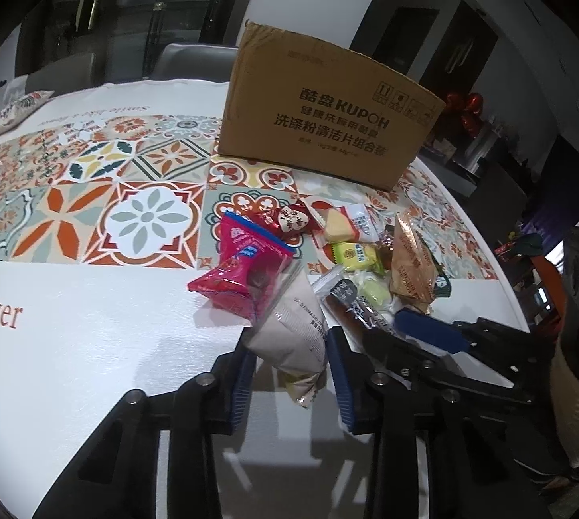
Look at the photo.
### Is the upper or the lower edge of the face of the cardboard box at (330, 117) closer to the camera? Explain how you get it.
Normal (right, down, forward): x=0.10, y=0.81, z=-0.58
Result: The upper edge.

